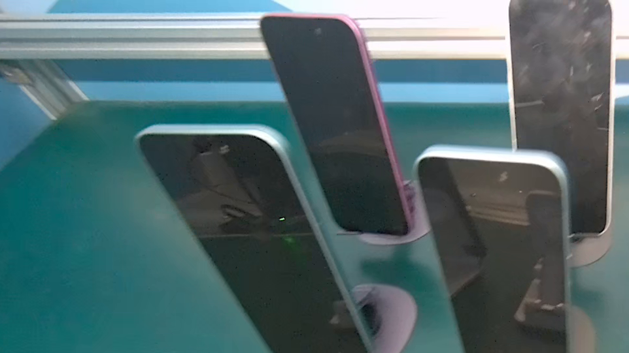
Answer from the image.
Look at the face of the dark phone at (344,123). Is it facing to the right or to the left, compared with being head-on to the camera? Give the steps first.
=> Normal (right, down, forward): [-0.50, 0.44, -0.74]
Result: To the left.
